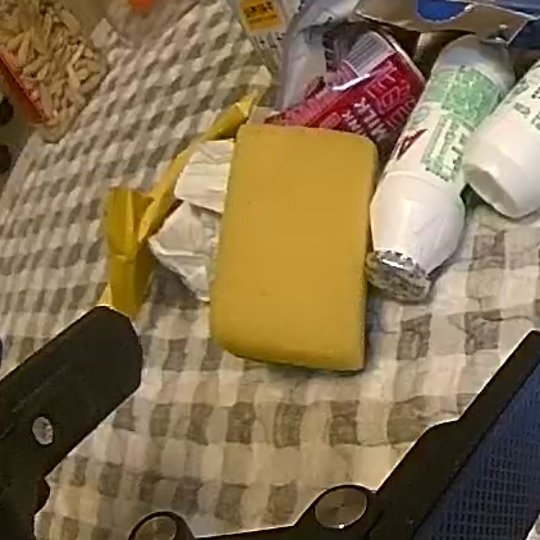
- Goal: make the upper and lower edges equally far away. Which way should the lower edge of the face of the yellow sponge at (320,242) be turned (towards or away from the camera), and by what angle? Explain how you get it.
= Normal (right, down, forward): [-0.21, -0.31, -0.93]
Result: Turn it 20° away from the camera
